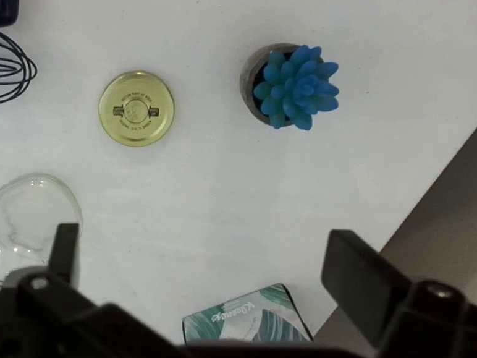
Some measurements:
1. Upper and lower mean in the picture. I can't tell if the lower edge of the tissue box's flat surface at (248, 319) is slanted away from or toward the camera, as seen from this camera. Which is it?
toward the camera
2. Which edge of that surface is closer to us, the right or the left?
the right edge
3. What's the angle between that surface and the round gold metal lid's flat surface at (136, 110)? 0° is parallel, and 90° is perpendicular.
85 degrees
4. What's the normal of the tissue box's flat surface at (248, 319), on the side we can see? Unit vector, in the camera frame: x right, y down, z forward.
(-0.34, -0.82, -0.47)
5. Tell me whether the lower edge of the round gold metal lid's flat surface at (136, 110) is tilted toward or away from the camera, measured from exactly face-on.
away from the camera
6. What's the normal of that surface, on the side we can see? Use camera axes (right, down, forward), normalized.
(0.22, 0.33, -0.92)
